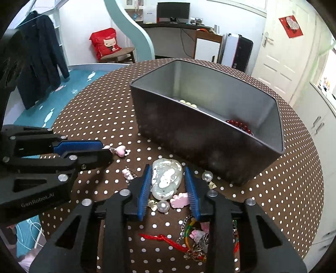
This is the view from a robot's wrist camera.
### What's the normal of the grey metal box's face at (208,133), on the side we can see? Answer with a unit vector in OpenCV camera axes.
(-0.54, 0.65, -0.53)

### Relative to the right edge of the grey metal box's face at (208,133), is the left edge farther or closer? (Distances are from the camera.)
farther

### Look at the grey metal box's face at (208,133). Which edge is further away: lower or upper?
lower

